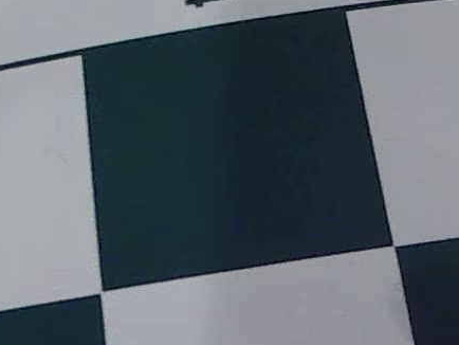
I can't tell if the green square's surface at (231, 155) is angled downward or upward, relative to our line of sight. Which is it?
upward

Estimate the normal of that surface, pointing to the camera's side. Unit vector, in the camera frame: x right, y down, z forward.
x=-0.06, y=-0.47, z=-0.88

